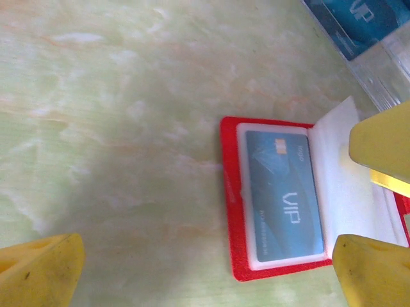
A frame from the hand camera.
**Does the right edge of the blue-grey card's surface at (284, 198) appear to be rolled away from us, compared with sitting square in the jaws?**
Yes.

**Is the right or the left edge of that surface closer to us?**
The left edge.

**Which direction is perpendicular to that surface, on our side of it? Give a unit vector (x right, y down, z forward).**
(0.31, -0.25, -0.92)

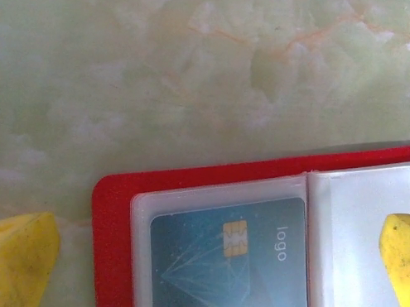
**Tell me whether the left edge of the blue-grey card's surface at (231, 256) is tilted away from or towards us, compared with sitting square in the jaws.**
Towards us.

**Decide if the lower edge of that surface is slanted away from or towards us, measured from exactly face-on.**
Away from us.

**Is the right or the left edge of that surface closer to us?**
The left edge.

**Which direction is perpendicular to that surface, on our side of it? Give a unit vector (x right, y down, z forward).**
(0.23, 0.09, -0.97)

